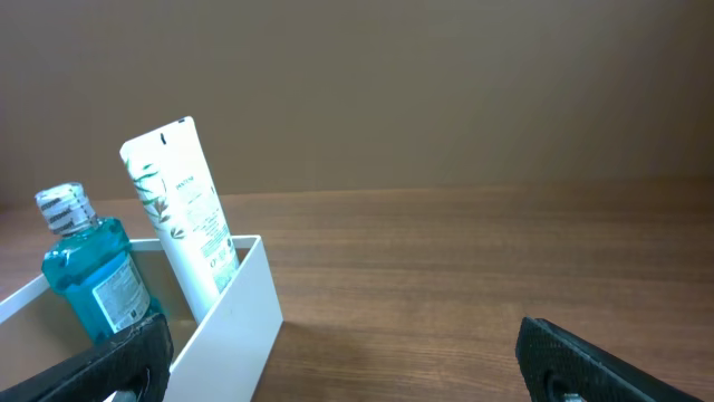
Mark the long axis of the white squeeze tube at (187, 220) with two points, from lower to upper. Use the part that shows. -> (219, 314) and (155, 123)
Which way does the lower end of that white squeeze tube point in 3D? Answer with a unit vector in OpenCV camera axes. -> (0.16, 0.93, 0.32)
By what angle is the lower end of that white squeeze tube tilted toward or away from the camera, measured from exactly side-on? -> 17° away
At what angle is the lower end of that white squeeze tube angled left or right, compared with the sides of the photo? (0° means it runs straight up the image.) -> 18° right
